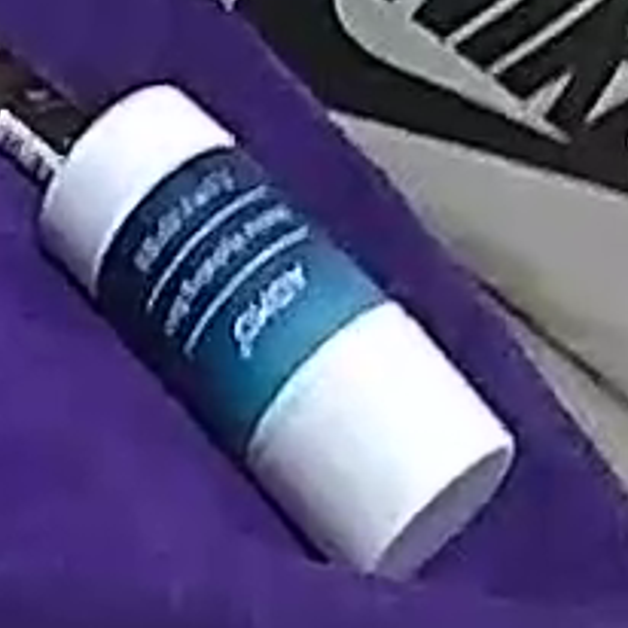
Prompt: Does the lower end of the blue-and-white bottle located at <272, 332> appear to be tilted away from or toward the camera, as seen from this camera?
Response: toward

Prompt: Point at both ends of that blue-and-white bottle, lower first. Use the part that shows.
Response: <450, 543> and <79, 136>

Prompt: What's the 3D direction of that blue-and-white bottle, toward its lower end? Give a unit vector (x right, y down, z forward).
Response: [0.67, 0.68, -0.29]

